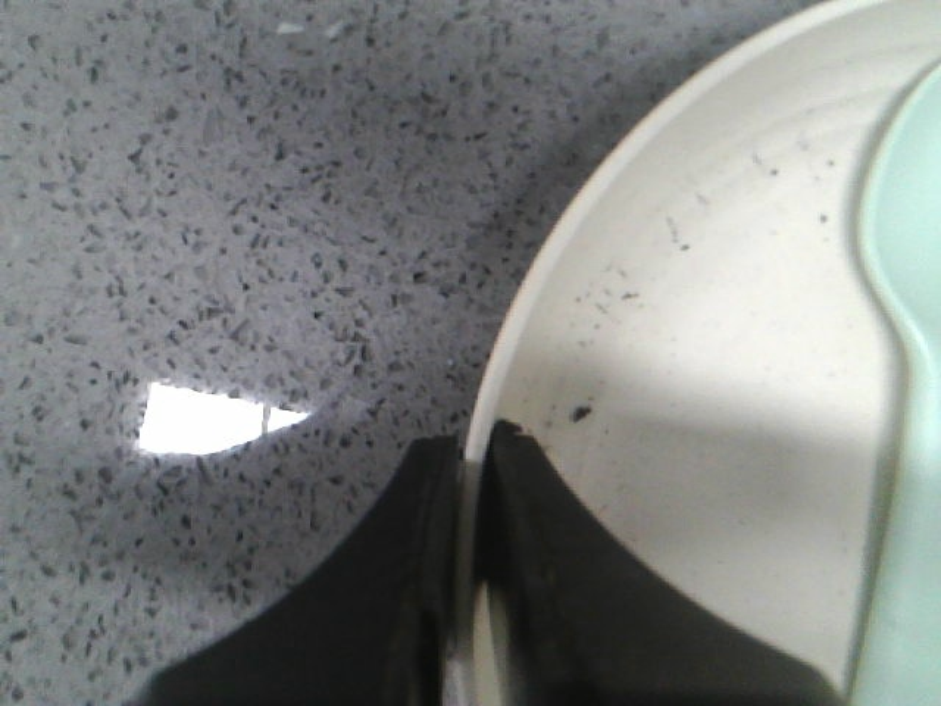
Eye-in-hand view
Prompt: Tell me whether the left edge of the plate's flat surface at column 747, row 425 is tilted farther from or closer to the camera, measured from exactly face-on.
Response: closer

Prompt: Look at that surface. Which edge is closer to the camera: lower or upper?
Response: upper

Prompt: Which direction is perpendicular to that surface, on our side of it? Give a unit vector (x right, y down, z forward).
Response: x=0.08, y=0.16, z=-0.98

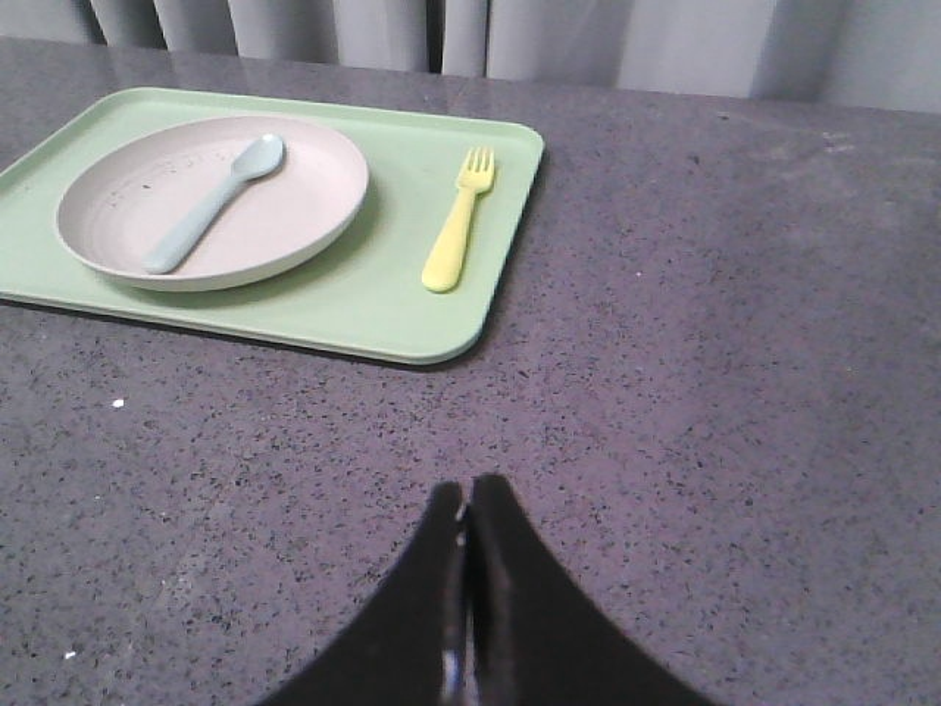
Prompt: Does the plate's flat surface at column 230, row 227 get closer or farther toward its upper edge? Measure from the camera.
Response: farther

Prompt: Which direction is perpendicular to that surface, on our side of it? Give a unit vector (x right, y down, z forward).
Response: x=0.01, y=-0.73, z=-0.68

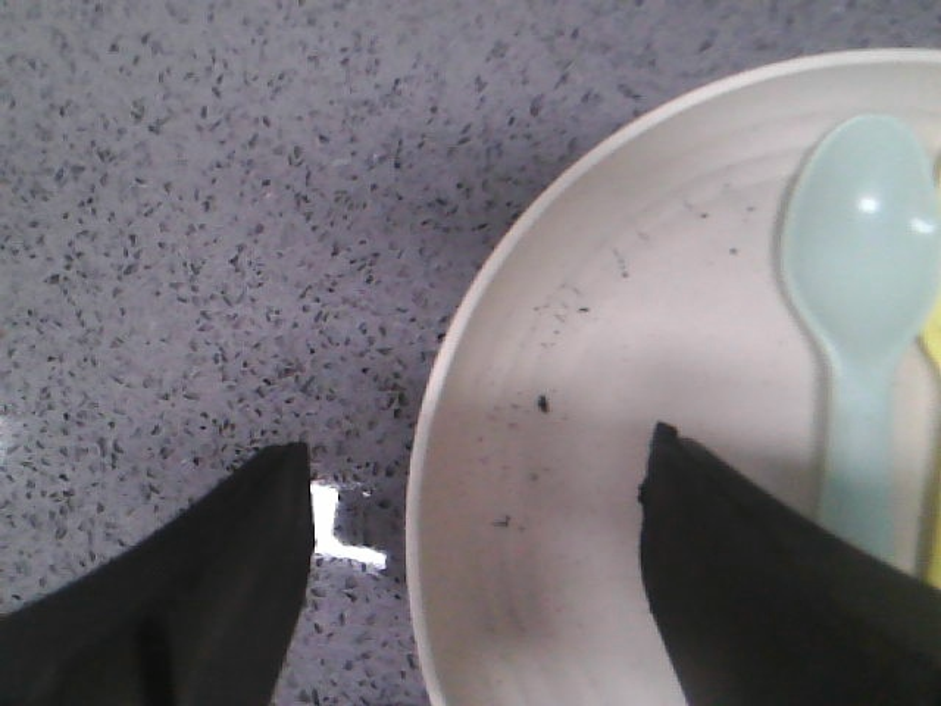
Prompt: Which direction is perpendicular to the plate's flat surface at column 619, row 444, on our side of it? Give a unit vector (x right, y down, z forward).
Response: x=-0.08, y=-0.08, z=-0.99

